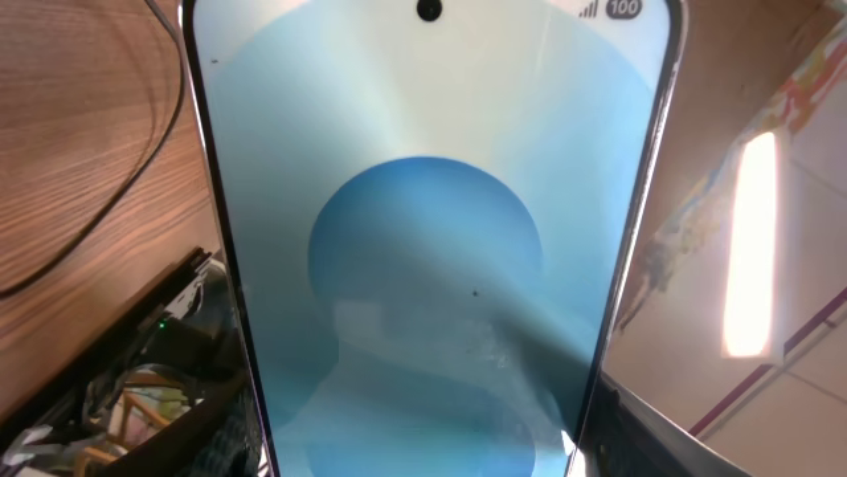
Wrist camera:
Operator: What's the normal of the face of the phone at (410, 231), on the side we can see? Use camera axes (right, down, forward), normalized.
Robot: [-0.03, 0.39, -0.92]
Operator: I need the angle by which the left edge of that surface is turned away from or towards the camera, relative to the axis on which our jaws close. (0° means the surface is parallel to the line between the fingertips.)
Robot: Away by 1°
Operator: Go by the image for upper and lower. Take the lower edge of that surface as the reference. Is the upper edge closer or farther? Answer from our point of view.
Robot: Closer
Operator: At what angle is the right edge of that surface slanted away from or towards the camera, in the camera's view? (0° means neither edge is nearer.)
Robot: Towards by 3°
